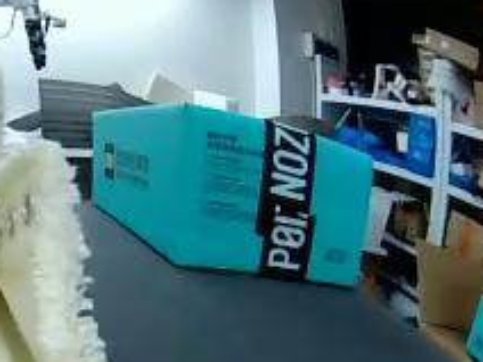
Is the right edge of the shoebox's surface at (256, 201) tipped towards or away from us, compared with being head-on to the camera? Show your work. Normal (right, down, forward): x=0.48, y=0.14, z=-0.86
Result: away
